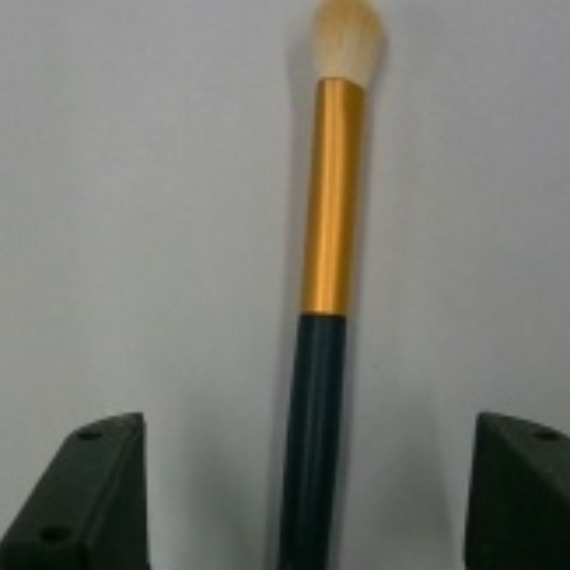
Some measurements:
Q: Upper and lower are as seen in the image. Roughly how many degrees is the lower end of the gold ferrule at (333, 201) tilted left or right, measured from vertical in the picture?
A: Left by 4°.
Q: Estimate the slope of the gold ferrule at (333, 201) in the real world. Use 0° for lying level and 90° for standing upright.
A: 1°.
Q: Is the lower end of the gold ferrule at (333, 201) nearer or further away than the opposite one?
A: Nearer.
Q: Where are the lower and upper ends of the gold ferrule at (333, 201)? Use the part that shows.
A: (325, 314) and (341, 78)
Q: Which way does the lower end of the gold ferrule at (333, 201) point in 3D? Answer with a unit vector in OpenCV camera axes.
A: (-0.07, 0.98, -0.21)
